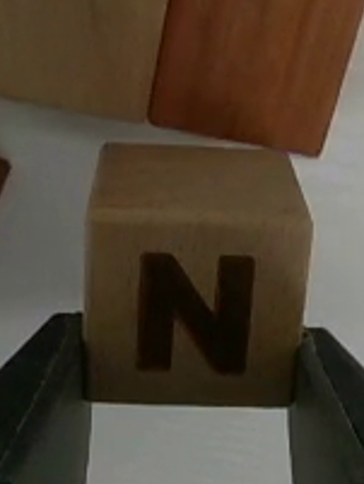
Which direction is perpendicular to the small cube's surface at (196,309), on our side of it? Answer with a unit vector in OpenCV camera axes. x=0.01, y=0.41, z=-0.91
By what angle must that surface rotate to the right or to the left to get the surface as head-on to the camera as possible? turn it to the left by 2°
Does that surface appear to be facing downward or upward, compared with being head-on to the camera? downward
